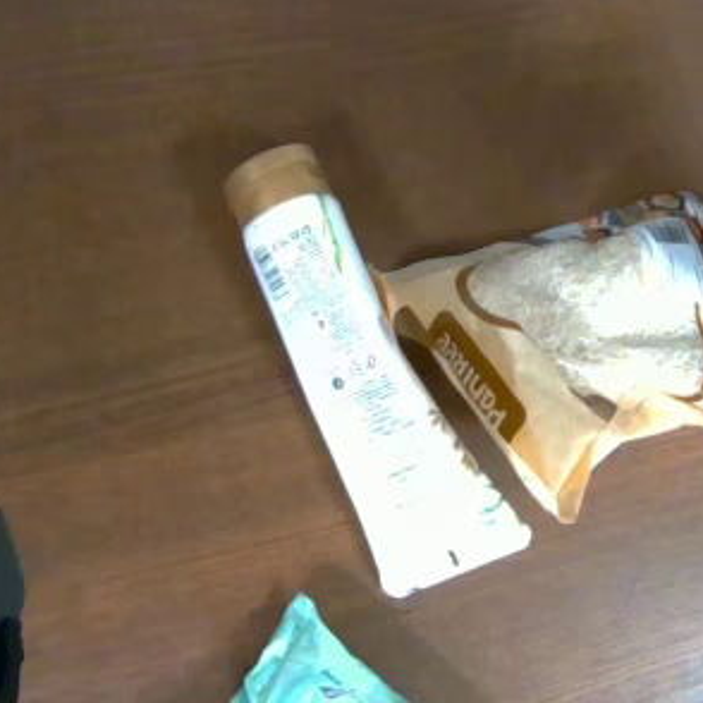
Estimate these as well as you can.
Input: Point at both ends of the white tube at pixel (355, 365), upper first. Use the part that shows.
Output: (260, 155) and (454, 584)
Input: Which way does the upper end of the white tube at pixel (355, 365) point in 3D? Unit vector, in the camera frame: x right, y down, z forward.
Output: x=-0.41, y=-0.91, z=0.08
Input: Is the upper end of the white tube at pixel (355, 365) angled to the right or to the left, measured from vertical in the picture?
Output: to the left
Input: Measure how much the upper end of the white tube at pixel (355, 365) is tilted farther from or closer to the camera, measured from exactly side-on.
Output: farther from the camera by 4 degrees
